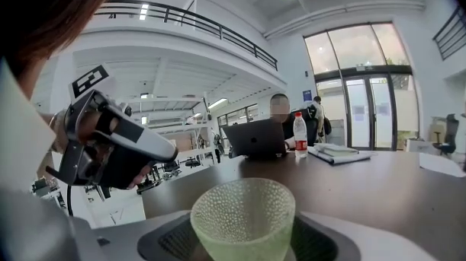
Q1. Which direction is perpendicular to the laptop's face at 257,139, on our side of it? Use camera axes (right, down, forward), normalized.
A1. (-0.37, 0.57, -0.73)

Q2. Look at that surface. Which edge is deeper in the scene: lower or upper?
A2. lower

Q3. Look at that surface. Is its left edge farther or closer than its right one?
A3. farther

